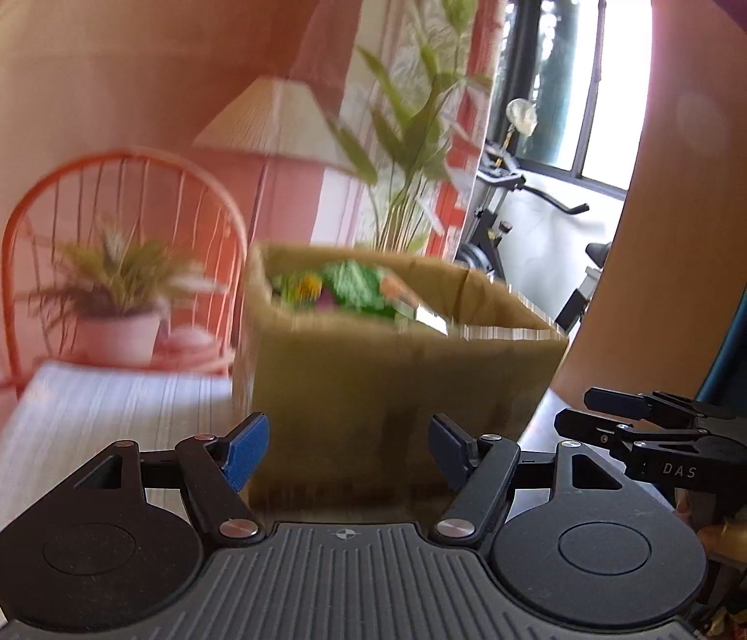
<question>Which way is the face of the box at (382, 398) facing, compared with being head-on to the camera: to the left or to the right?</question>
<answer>right</answer>
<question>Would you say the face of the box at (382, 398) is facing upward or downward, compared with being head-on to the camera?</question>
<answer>down</answer>
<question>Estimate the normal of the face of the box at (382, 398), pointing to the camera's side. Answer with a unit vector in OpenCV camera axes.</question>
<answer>x=0.28, y=0.46, z=-0.84</answer>
